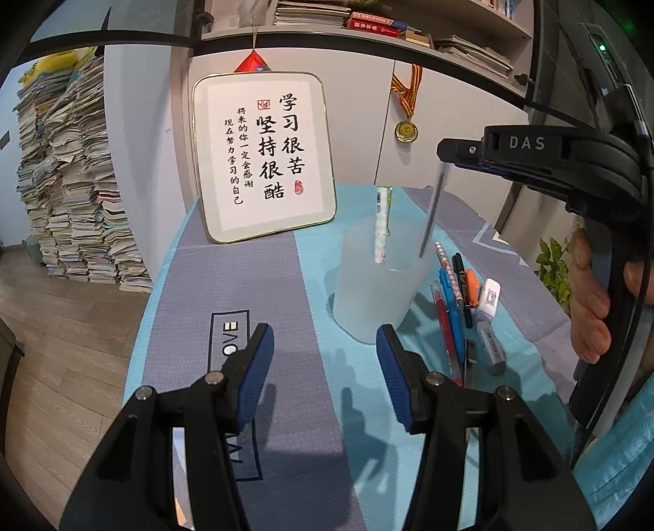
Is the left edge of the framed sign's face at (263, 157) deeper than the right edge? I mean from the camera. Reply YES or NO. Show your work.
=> Normal (right, down, forward): (0.44, 0.23, -0.87)
Result: NO
